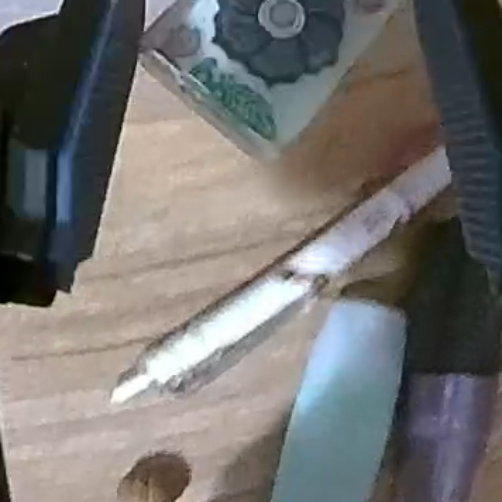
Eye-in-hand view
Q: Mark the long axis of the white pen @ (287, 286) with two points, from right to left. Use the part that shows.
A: (452, 155) and (113, 403)
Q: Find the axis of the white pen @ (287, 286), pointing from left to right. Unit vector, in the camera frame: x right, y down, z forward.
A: [0.78, -0.60, 0.18]
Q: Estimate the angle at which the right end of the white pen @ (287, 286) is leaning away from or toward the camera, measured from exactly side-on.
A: away by 12°
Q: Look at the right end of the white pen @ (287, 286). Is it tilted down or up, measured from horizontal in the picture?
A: up
